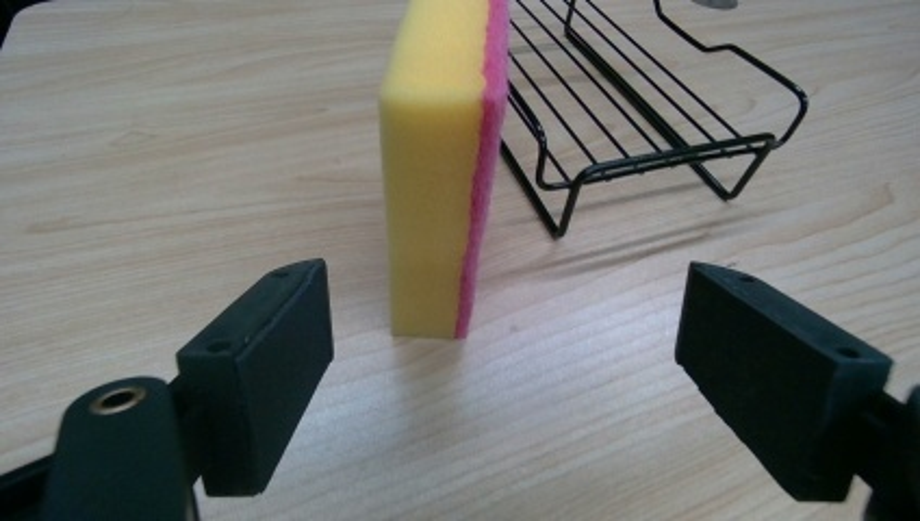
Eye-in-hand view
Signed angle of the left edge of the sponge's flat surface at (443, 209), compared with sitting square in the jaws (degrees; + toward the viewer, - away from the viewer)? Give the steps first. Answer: Normal (right, down, forward): [-0.08, 0.77, -0.63]
Line between the fingertips: [1.00, 0.00, 0.00]
Result: -4
